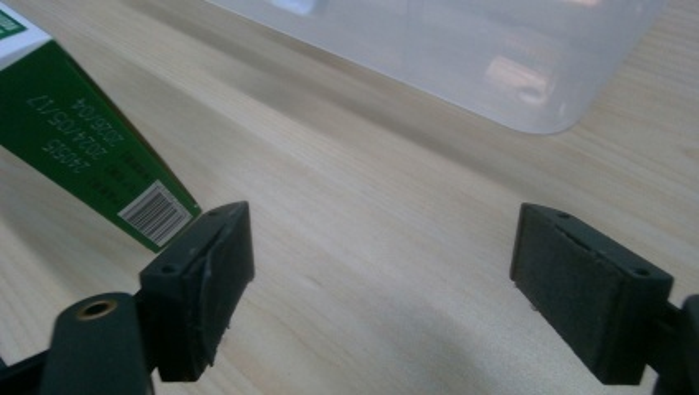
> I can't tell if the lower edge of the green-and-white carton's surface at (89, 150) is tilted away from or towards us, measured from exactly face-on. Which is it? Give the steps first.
Normal (right, down, forward): (0.78, 0.51, -0.38)
Result: away
